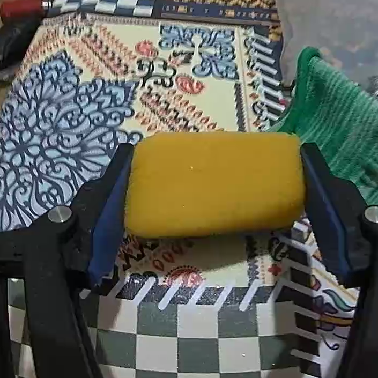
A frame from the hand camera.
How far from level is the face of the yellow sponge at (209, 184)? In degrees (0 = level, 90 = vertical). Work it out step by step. Normal (right, down, forward): [0.01, -0.28, -0.96]
Up: [0.04, -0.46, -0.89]
Result: 11°
